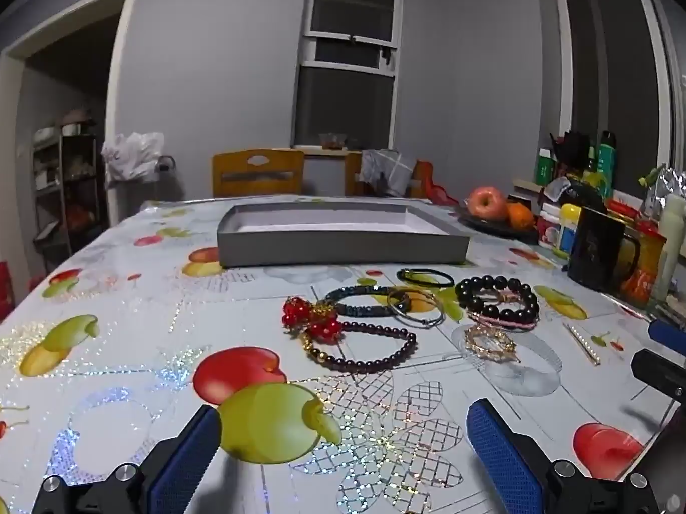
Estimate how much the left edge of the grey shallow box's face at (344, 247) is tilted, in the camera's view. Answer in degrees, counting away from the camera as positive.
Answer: -14
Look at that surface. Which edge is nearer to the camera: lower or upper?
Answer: Upper
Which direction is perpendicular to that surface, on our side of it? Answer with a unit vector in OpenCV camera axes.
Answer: (0.23, 0.37, -0.90)
